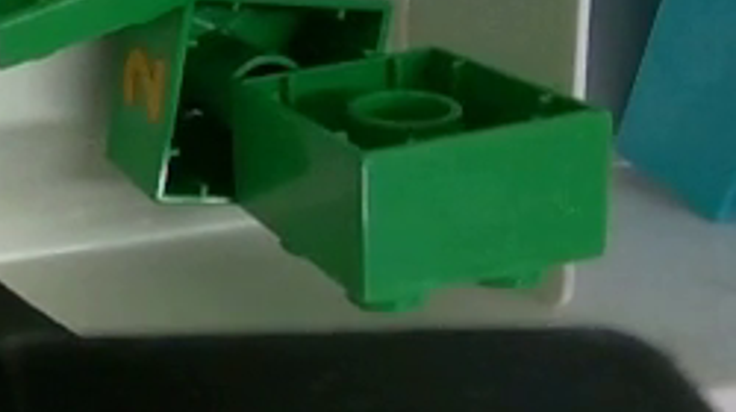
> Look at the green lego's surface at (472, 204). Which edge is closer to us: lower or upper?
upper
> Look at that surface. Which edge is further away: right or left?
right
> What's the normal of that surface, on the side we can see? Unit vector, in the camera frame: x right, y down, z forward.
(0.51, 0.30, -0.80)
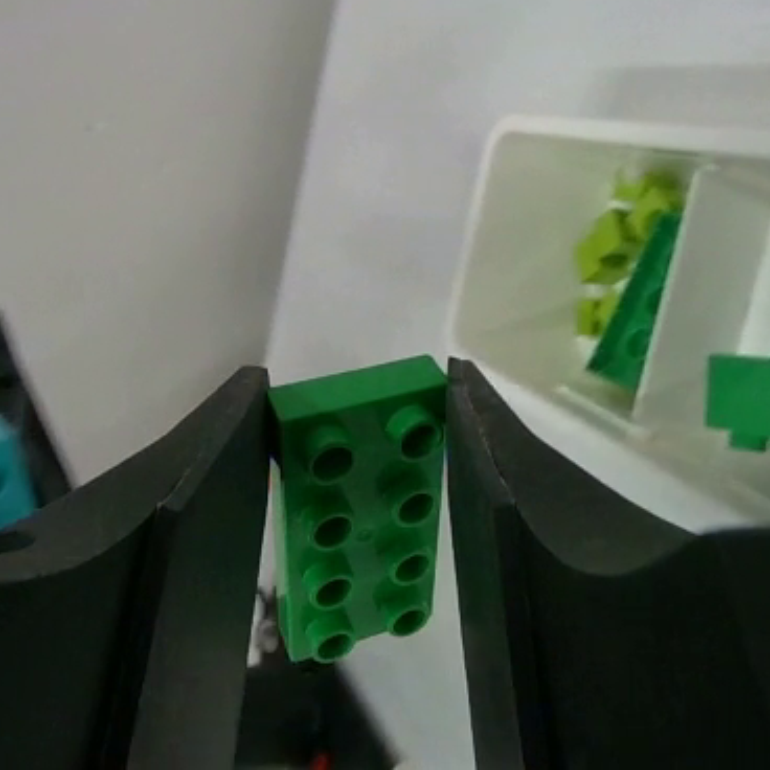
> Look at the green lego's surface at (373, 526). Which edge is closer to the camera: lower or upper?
upper
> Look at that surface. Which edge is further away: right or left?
right
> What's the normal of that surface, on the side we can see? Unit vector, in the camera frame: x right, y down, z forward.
(0.30, 0.53, -0.79)
